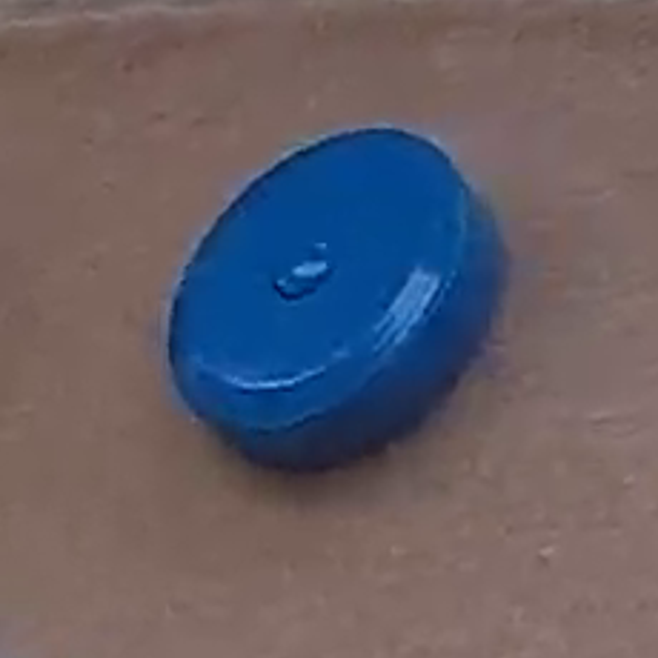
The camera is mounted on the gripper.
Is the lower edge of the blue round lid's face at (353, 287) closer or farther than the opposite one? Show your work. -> Normal (right, down, forward): (-0.50, -0.53, -0.69)
Result: Closer.
